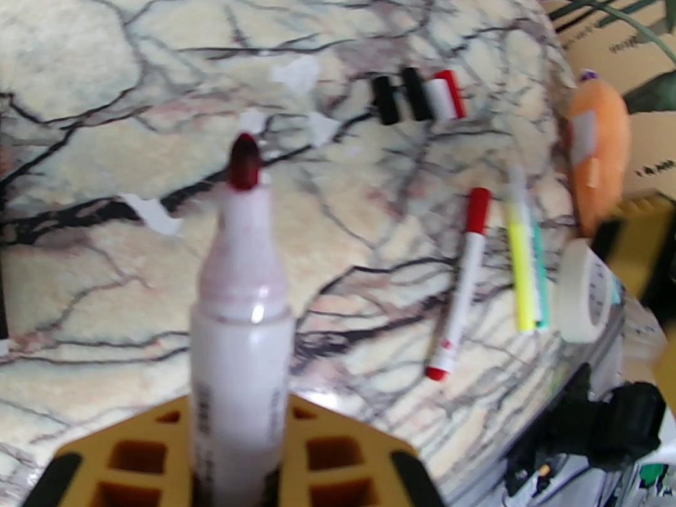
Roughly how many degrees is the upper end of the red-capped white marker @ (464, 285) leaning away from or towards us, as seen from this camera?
away by 18 deg

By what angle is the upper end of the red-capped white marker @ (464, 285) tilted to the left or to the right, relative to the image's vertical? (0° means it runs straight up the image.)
right by 13 deg

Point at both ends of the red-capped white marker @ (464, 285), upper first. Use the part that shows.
(482, 187) and (437, 381)

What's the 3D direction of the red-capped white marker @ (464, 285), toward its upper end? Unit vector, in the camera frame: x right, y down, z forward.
(0.30, -0.91, 0.29)

